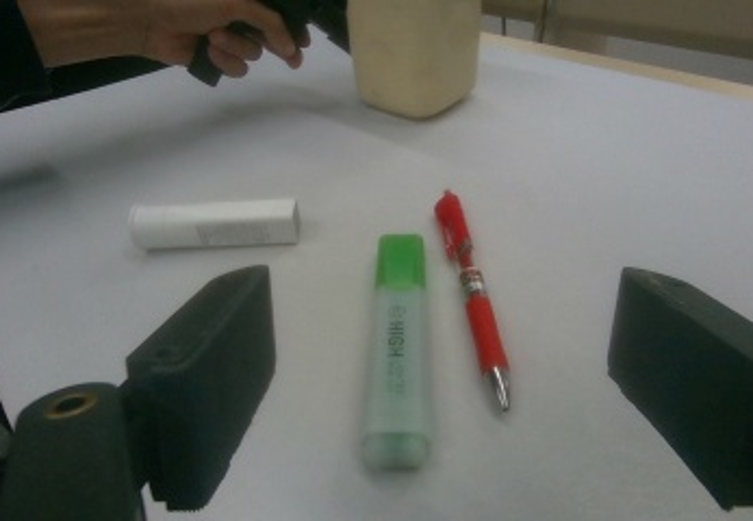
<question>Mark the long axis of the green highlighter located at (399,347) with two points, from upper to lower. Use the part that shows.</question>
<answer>(400,234) and (398,469)</answer>
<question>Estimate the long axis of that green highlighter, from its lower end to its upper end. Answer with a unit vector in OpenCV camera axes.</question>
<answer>x=0.05, y=-0.65, z=0.76</answer>
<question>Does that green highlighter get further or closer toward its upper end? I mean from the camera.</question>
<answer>further</answer>
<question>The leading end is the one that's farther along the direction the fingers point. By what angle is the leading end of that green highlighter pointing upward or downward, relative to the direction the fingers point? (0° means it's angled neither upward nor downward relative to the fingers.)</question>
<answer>upward by 22°</answer>
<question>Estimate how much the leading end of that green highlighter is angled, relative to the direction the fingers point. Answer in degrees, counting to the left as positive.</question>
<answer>-1</answer>
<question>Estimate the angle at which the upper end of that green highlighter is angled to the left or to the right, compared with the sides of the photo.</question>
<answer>to the right by 1°</answer>
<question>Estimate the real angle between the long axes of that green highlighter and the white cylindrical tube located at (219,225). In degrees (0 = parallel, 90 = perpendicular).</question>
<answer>86°</answer>
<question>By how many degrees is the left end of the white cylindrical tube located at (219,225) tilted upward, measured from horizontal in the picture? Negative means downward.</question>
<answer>-3</answer>
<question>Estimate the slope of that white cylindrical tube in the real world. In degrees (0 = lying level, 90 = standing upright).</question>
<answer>2°</answer>
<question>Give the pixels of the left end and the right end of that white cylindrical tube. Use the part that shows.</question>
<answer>(130,230) and (298,221)</answer>
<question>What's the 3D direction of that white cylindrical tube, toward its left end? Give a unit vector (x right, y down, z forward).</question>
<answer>x=-1.00, y=0.05, z=0.01</answer>
